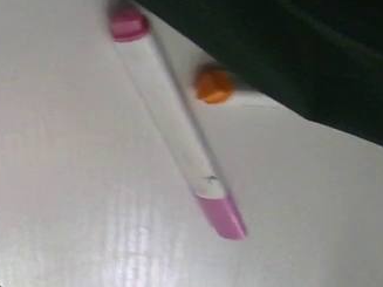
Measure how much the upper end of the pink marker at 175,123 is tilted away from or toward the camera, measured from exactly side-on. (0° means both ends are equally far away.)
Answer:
toward by 42°
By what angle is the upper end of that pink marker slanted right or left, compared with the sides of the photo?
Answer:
left by 27°
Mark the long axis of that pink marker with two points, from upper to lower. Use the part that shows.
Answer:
117,13 and 235,240
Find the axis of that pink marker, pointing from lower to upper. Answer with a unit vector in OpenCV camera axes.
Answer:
x=-0.31, y=-0.68, z=-0.67
